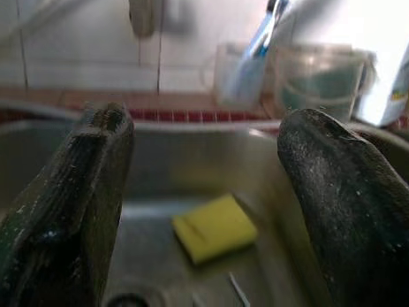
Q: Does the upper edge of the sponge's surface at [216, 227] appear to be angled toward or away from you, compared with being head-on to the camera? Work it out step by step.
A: Normal (right, down, forward): x=0.07, y=-0.67, z=-0.74
Result: away
